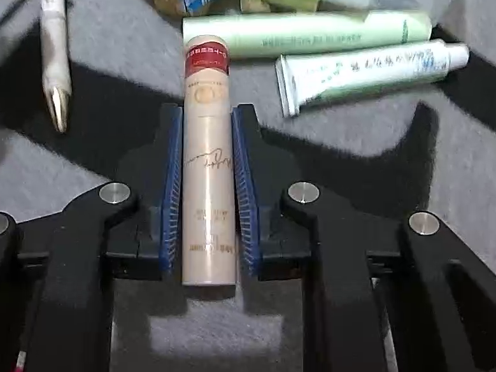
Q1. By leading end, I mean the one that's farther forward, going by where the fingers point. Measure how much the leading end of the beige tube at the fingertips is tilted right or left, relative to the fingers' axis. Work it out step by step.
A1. Ends: upper <208, 37>; lower <209, 287>
Axis, lower to upper (right, down, forward): [-0.06, -0.95, 0.31]
Fingers: [-0.11, -0.63, 0.77]
Result: 0°

